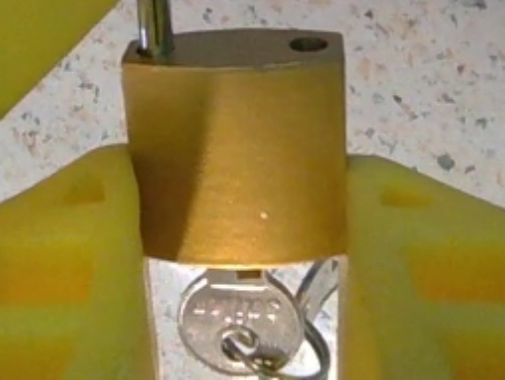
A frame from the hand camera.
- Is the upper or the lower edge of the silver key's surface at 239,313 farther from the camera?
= the lower edge
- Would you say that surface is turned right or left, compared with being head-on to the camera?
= left
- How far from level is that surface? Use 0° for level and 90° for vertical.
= 30°
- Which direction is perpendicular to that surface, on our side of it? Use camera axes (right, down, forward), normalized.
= x=-0.22, y=0.62, z=-0.75
